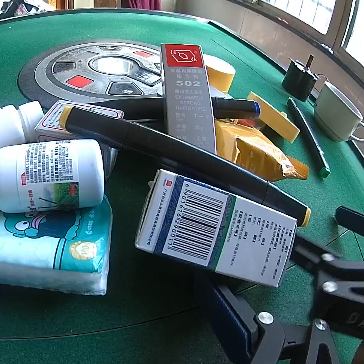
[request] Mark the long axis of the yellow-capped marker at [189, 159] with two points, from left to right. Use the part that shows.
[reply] [61, 115] and [308, 218]
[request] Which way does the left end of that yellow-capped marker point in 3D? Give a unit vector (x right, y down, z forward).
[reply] x=-0.92, y=-0.36, z=-0.16
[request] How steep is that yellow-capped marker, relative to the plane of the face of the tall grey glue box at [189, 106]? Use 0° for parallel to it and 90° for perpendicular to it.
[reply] 8°
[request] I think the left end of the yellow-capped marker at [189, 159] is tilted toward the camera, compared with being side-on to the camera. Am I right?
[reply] yes
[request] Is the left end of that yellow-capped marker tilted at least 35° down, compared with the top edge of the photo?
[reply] no
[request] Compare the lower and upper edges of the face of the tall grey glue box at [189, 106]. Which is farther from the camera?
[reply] the upper edge
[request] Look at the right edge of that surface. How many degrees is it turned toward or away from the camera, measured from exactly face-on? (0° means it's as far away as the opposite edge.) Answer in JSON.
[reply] {"direction": "away", "degrees": 7}
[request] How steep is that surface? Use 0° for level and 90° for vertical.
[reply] 30°
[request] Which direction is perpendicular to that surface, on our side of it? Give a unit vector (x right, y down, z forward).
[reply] x=0.09, y=-0.19, z=-0.98
